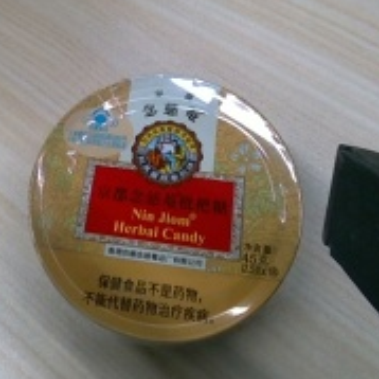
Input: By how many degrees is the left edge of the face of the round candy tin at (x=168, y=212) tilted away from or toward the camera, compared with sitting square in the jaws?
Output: away by 4 degrees
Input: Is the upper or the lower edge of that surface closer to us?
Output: lower
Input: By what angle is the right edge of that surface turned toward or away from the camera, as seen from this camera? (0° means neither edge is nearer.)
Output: away by 3 degrees
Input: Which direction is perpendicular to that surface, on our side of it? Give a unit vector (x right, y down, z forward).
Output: (0.10, -0.25, -0.96)
